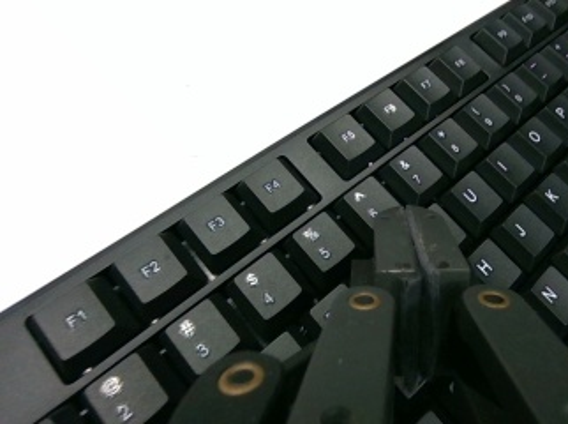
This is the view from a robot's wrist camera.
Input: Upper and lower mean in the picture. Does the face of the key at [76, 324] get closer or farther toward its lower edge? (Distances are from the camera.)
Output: closer
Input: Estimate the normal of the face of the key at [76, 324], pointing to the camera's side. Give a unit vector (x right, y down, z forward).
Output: [-0.07, -0.43, -0.90]
